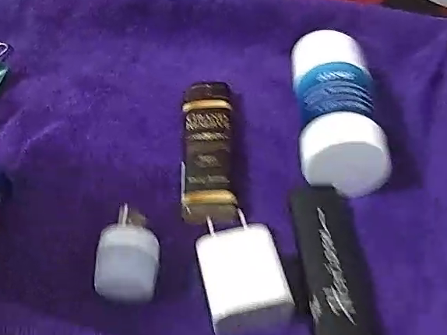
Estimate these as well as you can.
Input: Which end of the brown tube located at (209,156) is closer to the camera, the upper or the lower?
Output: the lower end
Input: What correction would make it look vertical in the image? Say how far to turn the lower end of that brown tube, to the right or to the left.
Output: 0 degrees
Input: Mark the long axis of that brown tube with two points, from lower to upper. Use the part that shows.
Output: (208,231) and (208,82)
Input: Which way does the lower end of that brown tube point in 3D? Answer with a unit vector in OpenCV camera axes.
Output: [0.01, 0.77, -0.64]
